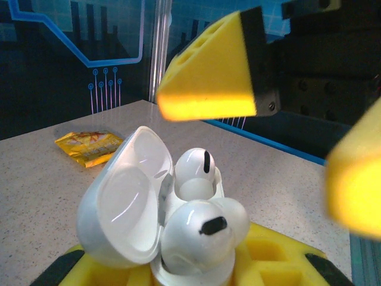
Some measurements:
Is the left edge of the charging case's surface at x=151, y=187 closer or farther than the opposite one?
Closer

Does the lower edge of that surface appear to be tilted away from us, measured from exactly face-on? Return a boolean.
False

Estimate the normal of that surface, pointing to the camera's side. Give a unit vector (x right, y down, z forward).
[0.79, -0.57, -0.23]

